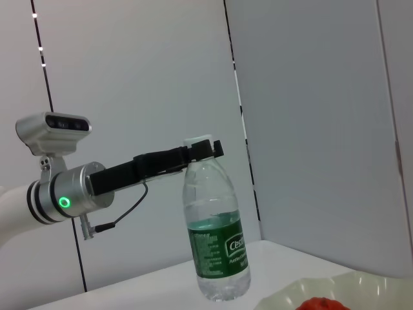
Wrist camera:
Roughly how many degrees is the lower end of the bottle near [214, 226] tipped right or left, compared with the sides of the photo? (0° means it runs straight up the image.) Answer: right by 12°
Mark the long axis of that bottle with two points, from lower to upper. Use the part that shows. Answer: [229, 299] and [200, 158]
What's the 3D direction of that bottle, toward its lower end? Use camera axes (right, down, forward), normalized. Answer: [0.20, 0.98, -0.04]
